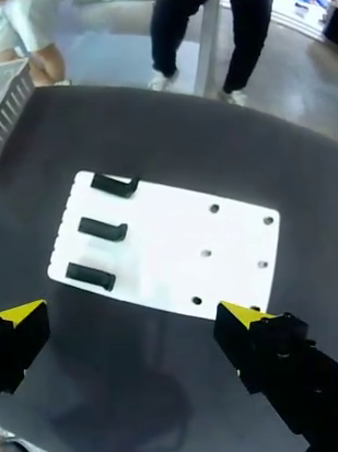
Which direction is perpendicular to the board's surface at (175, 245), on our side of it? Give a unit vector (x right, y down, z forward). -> [0.03, -0.21, -0.98]
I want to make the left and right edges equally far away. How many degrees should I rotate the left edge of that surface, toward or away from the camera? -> Turn it away from the camera by 3°.
